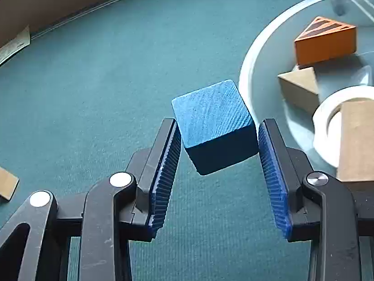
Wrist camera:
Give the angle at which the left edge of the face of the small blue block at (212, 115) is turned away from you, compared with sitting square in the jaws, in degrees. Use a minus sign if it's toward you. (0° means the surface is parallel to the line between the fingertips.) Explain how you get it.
Normal (right, down, forward): (-0.29, -0.42, -0.86)
Line between the fingertips: (0.99, 0.02, -0.12)
Result: 11

